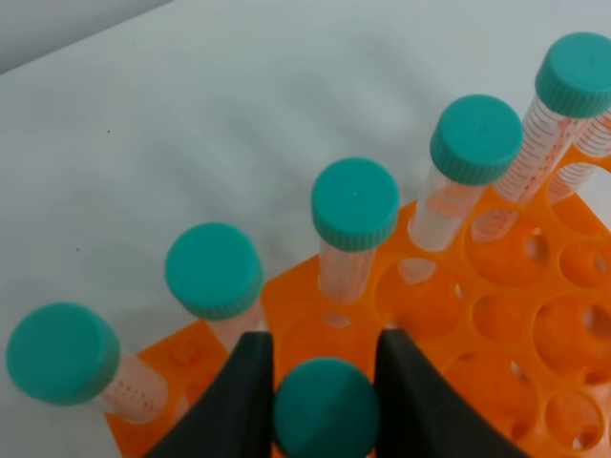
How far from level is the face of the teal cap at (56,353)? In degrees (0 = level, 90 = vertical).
3 degrees.
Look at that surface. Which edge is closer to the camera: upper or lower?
The lower edge.
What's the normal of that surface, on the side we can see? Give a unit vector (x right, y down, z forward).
(0.03, -0.41, -0.91)
